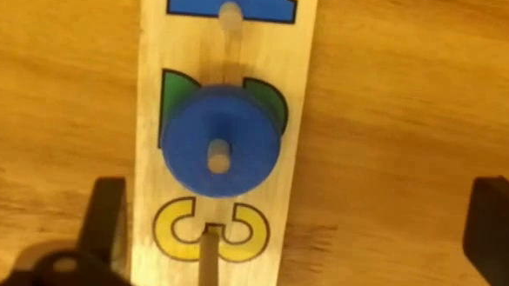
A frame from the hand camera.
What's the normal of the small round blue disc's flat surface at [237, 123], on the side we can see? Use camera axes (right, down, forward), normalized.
[0.06, 0.38, -0.92]
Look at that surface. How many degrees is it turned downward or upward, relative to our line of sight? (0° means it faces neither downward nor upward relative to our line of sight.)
21 degrees down
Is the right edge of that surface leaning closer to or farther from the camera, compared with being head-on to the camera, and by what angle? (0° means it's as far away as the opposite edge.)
2 degrees farther
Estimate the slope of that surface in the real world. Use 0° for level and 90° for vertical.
1 degree
